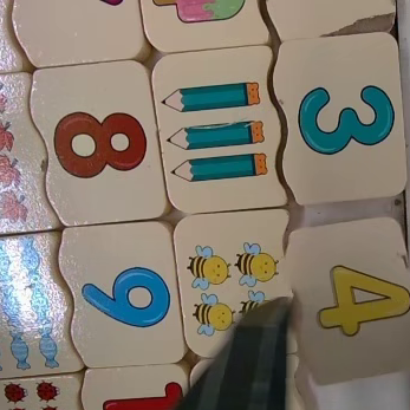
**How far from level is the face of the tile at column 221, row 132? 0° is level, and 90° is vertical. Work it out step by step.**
Normal (right, down, forward): x=-0.22, y=0.07, z=-0.97
Up: x=-0.21, y=0.08, z=-0.97
Result: 1°

